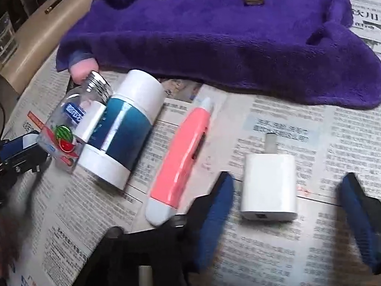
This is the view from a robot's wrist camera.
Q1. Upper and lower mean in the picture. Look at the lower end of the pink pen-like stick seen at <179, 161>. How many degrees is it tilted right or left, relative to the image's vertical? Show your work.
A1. Ends: lower <154, 226>; upper <208, 98>
Result: 23° left

